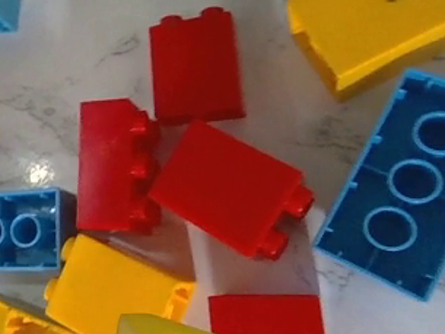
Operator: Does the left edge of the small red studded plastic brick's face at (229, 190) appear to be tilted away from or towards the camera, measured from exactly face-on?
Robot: Away from the camera
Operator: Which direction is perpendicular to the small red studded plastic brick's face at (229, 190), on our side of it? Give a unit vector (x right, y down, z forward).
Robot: (-0.15, -0.16, -0.97)
